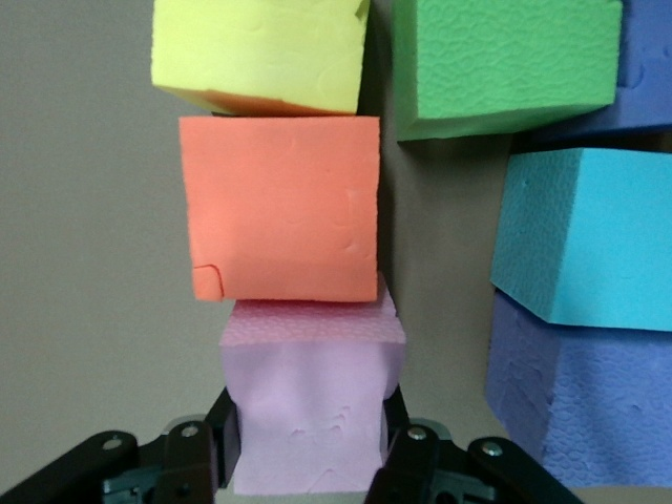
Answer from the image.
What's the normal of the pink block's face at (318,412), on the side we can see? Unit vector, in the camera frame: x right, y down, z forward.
(0.04, 0.27, -0.96)
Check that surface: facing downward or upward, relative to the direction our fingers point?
Down.
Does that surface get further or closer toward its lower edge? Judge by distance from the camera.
Further.
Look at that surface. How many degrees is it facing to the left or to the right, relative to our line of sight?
0 degrees.
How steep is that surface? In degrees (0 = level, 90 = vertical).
4 degrees.
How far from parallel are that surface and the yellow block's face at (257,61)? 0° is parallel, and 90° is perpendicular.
4 degrees.
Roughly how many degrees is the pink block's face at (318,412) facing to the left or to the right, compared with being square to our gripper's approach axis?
Right by 3 degrees.
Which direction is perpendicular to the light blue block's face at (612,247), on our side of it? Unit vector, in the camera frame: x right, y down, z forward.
(-0.01, 0.21, -0.98)
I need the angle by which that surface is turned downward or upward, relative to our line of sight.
Down by 14 degrees.
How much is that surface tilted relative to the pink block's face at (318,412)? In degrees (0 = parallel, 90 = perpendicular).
4 degrees.
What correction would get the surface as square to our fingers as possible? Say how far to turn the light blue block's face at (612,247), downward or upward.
Turn it up by 8 degrees.
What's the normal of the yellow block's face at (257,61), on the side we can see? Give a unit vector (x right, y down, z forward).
(0.03, 0.20, -0.98)
